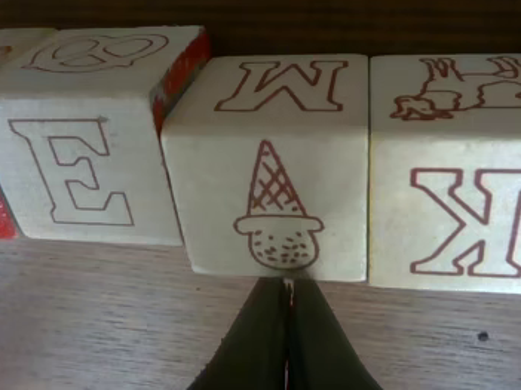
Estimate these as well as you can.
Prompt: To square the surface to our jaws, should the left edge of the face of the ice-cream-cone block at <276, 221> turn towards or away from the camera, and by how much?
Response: Turn it towards the camera by 7°

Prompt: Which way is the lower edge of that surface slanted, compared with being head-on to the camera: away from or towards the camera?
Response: Away

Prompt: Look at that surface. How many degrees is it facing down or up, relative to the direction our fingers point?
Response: Down by 5°

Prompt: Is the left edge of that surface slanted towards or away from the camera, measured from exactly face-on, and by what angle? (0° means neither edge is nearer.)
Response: Away by 12°

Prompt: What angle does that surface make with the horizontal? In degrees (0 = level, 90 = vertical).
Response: 1°

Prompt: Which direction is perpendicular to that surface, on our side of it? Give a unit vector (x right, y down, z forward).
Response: (-0.18, 0.61, -0.77)

